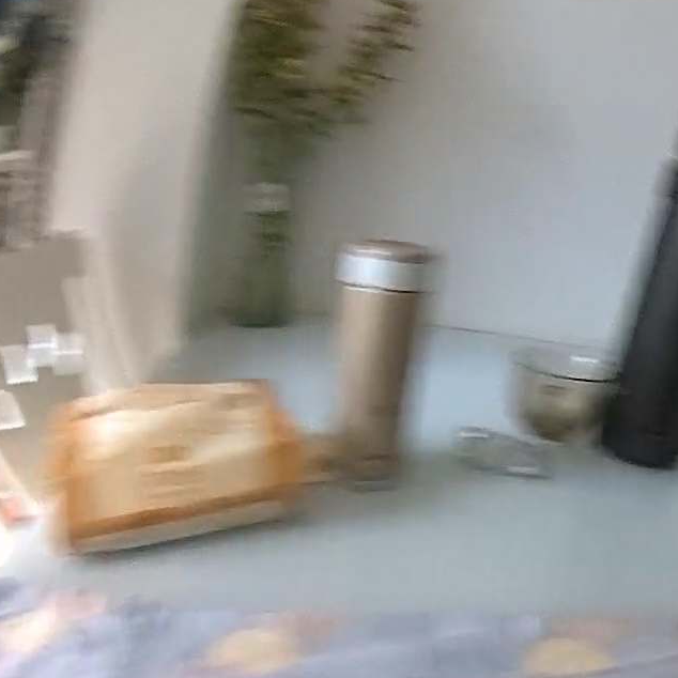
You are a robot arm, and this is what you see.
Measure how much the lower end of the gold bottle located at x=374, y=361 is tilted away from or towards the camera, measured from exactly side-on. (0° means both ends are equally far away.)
17 degrees away from the camera
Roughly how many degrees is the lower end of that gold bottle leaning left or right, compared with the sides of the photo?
7 degrees left
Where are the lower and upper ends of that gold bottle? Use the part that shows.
x=362, y=482 and x=392, y=241
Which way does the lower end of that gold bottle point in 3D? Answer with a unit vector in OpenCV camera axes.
(-0.08, 0.96, 0.26)
